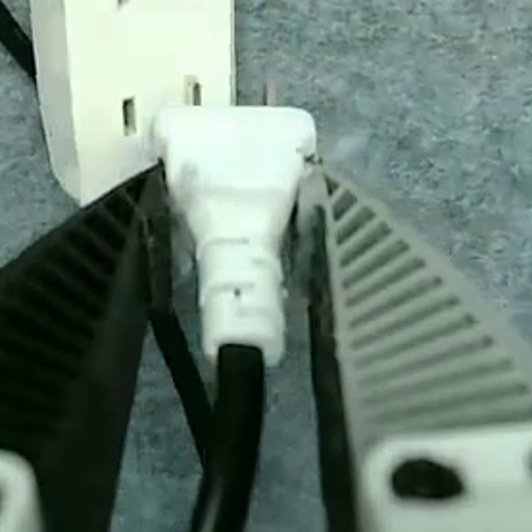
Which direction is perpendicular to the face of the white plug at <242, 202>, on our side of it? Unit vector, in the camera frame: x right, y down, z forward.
[0.05, -0.58, -0.82]
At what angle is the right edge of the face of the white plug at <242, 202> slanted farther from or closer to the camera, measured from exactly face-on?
farther by 2 degrees
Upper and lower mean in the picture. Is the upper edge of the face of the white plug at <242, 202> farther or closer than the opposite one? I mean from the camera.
farther
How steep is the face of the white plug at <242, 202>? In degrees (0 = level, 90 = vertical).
67 degrees
